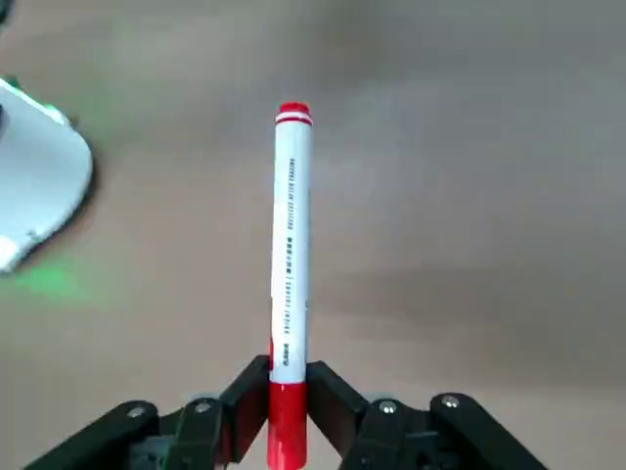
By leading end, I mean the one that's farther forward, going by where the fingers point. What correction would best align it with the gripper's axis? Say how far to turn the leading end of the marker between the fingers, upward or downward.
turn it downward by 74 degrees
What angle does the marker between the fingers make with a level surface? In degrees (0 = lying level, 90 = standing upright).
12 degrees
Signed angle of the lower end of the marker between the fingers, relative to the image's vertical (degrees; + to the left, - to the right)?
1
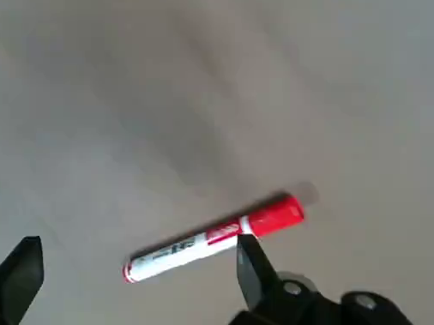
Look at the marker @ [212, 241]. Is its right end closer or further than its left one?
closer
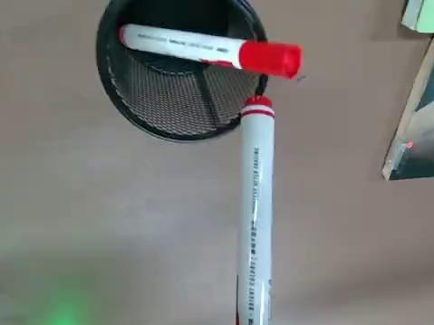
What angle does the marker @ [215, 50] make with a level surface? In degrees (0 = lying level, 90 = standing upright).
52 degrees
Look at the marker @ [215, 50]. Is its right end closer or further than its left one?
closer
